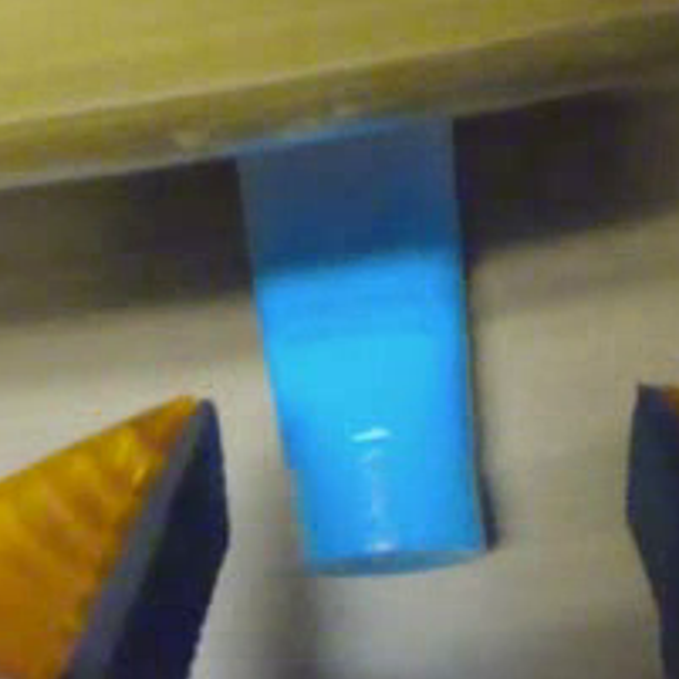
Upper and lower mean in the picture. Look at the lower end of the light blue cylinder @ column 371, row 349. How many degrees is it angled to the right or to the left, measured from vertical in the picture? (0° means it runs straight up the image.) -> right by 7°
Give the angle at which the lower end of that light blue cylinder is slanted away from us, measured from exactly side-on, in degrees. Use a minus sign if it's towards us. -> -14
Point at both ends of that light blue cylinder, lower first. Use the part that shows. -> column 399, row 573 and column 347, row 124
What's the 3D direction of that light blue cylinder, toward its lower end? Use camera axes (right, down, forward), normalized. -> [0.08, 0.97, -0.25]
